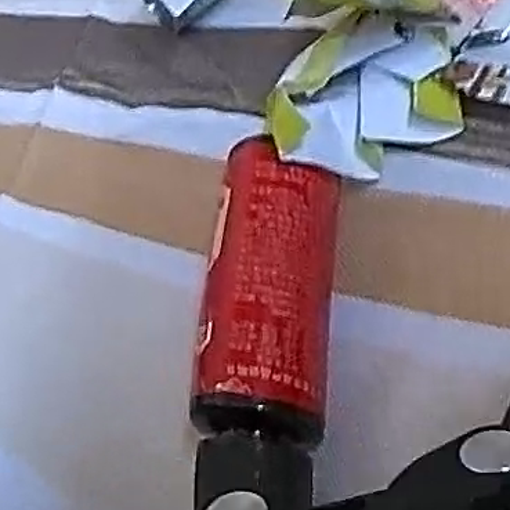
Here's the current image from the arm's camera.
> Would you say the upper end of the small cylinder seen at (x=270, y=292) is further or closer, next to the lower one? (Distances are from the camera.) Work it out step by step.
Ends: upper (x=290, y=142); lower (x=260, y=442)
Axis, lower to upper (right, down, forward): x=0.14, y=-0.87, z=0.47
Result: further
